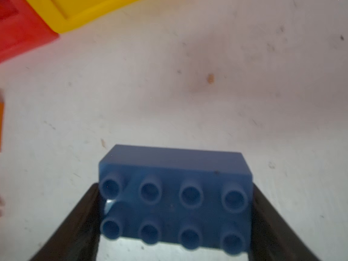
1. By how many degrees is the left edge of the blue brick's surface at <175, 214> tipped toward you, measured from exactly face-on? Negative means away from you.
-4
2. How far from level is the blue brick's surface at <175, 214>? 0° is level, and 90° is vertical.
9 deg
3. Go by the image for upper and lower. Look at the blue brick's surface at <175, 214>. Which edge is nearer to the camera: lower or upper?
The upper edge
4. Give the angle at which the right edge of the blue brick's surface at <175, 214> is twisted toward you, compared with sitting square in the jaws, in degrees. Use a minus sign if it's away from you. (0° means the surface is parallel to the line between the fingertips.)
5
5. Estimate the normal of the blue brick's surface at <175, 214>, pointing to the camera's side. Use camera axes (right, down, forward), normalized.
x=-0.06, y=0.26, z=-0.96
